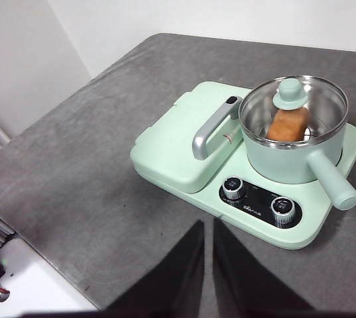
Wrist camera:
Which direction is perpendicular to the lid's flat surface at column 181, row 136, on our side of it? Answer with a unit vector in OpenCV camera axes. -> (-0.30, -0.65, -0.70)
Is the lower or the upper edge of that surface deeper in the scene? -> Upper
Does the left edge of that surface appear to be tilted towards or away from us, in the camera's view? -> Away
